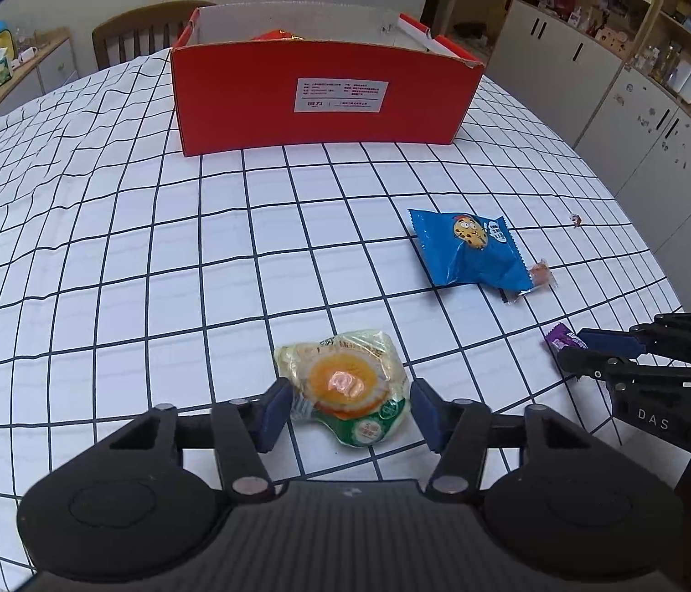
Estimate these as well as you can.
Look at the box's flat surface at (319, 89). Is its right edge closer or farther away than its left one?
farther away
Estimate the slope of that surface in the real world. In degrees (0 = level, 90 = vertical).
86°
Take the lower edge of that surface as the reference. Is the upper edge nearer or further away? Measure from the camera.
nearer
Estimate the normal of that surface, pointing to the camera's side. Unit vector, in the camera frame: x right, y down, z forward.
(0.26, 0.87, -0.42)
